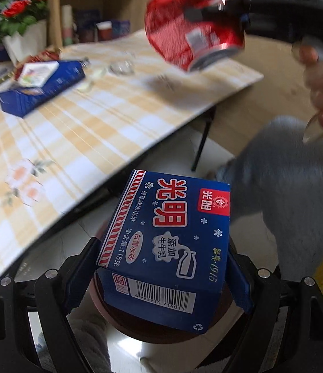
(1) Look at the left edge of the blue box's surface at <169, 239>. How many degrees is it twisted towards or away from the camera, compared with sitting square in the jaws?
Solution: Away by 7 degrees
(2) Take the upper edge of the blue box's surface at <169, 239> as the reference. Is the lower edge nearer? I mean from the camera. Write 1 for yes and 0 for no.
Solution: 1
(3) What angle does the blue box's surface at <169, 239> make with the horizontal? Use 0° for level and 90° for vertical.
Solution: 15 degrees
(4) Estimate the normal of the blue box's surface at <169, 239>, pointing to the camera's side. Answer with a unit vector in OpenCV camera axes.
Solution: [-0.08, -0.69, -0.72]
